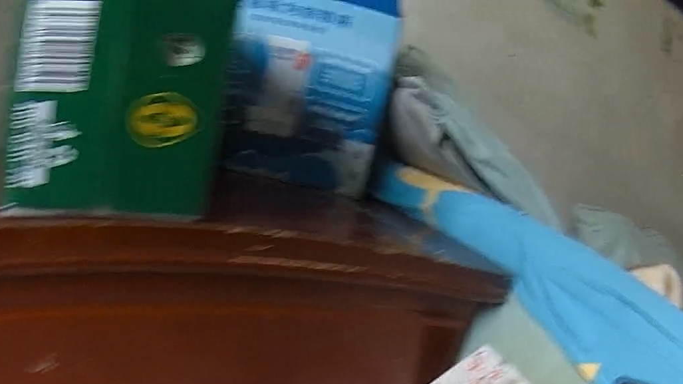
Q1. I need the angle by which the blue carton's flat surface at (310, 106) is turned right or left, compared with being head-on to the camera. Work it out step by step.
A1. Normal (right, down, forward): x=0.13, y=0.15, z=-0.98
Result: 4 degrees right.

